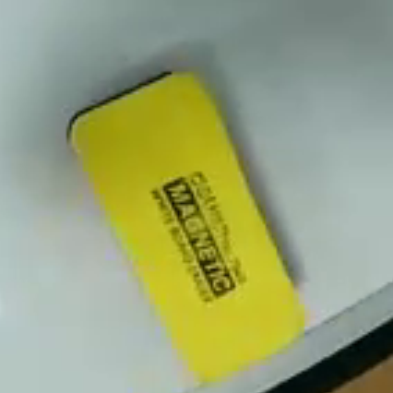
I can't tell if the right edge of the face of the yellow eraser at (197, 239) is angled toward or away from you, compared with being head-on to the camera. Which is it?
Away from me
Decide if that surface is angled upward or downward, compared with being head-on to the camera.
Downward
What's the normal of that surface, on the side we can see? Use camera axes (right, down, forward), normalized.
[0.24, 0.19, -0.95]
